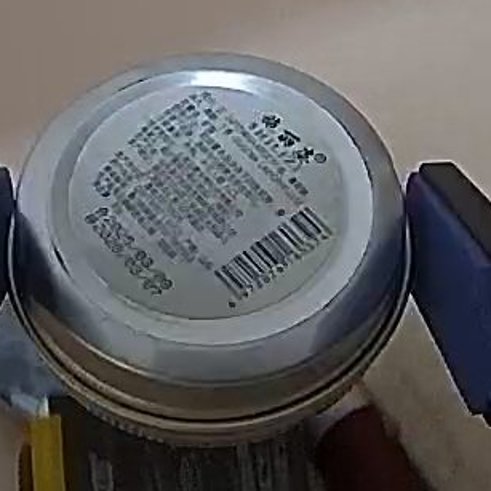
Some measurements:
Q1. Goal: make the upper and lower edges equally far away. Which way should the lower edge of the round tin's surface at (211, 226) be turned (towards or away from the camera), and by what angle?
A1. Turn it 21° away from the camera

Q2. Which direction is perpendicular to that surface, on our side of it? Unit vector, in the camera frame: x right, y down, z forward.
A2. [0.01, -0.34, -0.94]

